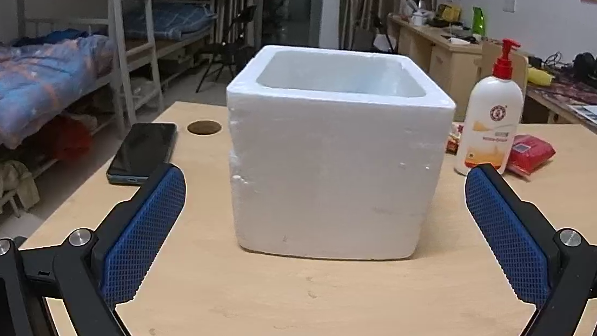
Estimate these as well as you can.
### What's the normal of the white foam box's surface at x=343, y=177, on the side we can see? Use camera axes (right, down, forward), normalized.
(-0.08, 0.52, -0.85)

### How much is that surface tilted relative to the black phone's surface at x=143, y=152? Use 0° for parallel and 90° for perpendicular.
90°

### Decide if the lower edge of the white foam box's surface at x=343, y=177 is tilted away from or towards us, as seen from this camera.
away

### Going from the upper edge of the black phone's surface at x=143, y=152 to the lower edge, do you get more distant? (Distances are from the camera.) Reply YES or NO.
NO

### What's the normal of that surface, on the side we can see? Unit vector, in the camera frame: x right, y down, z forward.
(0.05, -0.85, -0.53)

